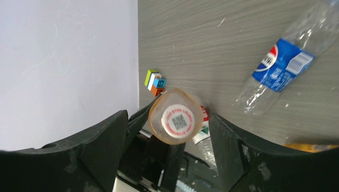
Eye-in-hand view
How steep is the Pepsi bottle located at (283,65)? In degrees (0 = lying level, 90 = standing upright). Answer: 6°.
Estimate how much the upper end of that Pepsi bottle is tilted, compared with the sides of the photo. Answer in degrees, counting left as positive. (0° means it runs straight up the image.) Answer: -40
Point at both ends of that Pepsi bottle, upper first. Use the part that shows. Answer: (338,0) and (244,112)
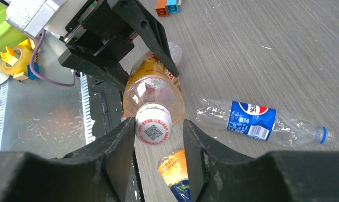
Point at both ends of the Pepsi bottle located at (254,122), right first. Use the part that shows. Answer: (332,140) and (197,108)
